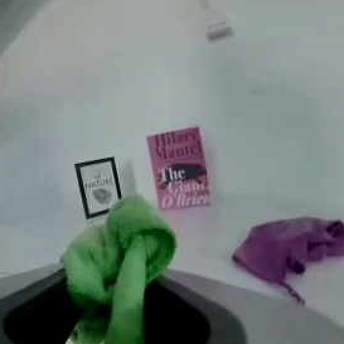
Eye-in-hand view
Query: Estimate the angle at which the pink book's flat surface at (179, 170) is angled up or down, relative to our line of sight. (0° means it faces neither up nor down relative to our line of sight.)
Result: 7° down
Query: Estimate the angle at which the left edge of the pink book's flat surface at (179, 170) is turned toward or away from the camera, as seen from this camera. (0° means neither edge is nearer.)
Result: 0°
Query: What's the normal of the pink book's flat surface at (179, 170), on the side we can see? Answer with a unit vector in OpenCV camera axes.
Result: (-0.03, 0.12, -0.99)
